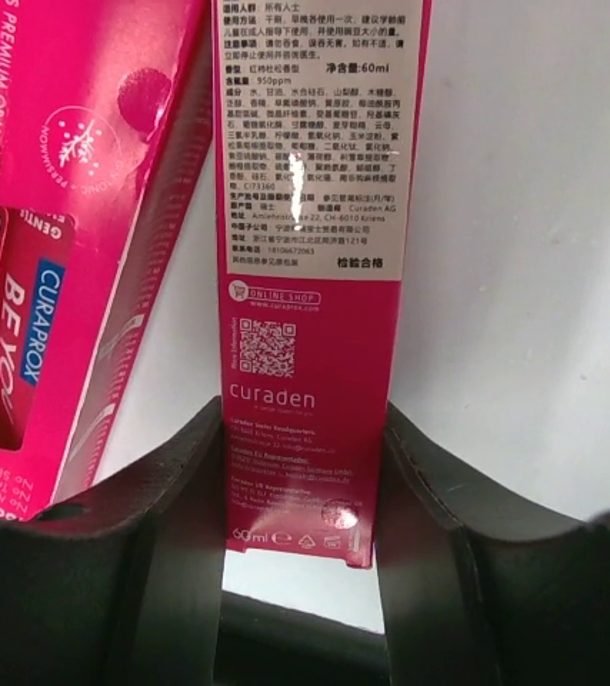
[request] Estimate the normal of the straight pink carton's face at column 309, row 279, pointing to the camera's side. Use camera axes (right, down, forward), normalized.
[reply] (-0.11, 0.34, -0.93)
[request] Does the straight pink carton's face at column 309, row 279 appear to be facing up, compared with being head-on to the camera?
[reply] no
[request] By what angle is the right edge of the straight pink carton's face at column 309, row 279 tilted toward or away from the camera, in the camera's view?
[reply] 6 degrees toward the camera
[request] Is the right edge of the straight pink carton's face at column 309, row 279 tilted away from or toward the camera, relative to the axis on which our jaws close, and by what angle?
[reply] 6 degrees toward the camera
